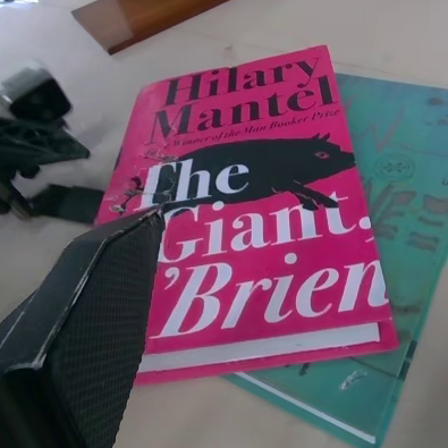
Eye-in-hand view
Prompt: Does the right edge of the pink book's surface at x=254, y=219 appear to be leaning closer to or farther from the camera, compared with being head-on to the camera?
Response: closer

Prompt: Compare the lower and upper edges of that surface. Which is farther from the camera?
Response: upper

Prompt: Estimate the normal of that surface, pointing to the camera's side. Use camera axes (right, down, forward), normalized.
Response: [-0.29, -0.61, -0.74]

